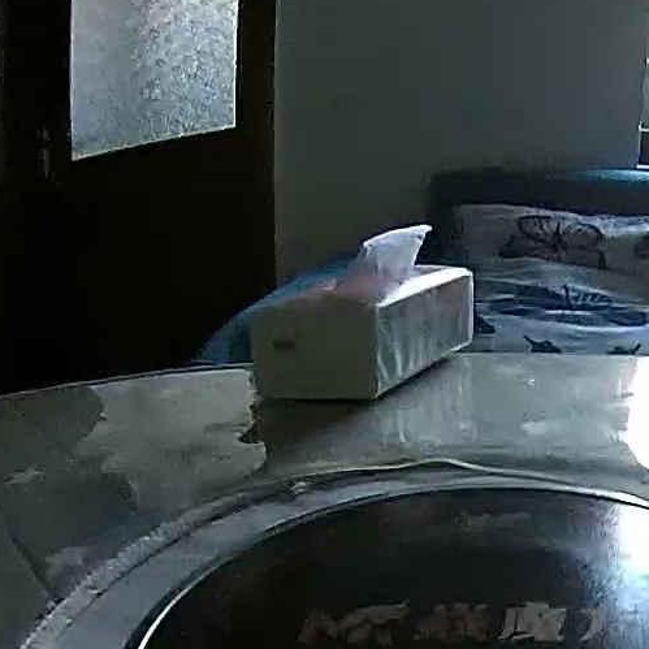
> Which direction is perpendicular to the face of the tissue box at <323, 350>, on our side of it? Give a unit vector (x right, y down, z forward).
[-0.52, 0.15, -0.84]
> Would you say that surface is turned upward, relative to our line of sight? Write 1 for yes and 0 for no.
0
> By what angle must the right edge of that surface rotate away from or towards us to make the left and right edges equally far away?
turn it 32° away from us
